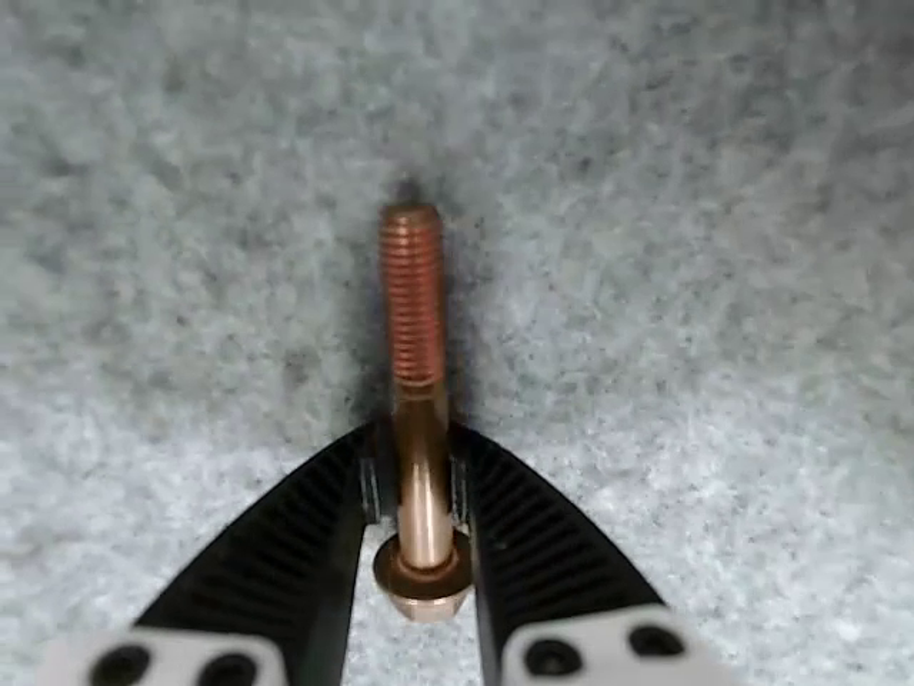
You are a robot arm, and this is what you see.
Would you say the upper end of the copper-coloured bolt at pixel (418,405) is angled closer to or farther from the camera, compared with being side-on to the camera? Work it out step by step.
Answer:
Ends: upper (410,204); lower (428,620)
Axis, lower to upper (right, down, forward): x=-0.02, y=-0.93, z=-0.36
Result: closer to the camera
